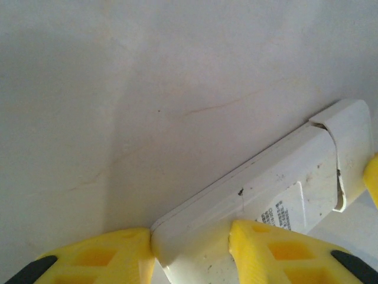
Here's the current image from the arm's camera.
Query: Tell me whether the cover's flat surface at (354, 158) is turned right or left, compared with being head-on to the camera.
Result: Right
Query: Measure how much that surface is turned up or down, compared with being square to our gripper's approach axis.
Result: 11 deg up
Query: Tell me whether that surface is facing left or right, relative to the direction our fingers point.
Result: Right
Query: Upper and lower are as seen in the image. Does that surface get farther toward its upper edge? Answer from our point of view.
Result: No
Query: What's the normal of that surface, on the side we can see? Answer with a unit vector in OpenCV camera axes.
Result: (0.48, 0.21, -0.85)
